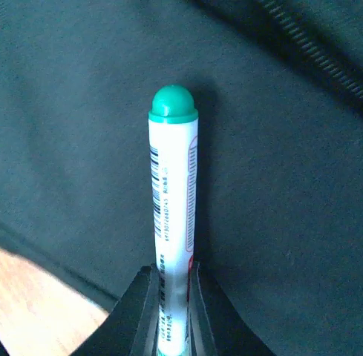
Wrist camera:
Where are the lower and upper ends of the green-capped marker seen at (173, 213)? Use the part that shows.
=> (174, 355) and (172, 85)
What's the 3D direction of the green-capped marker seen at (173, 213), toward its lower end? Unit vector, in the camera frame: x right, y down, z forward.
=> [-0.01, 0.92, 0.39]
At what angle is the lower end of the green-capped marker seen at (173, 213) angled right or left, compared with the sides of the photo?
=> 0 deg
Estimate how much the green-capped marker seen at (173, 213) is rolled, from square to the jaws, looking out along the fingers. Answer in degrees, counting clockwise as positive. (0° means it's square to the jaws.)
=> -1
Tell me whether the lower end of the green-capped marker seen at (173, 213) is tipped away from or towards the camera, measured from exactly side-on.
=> away
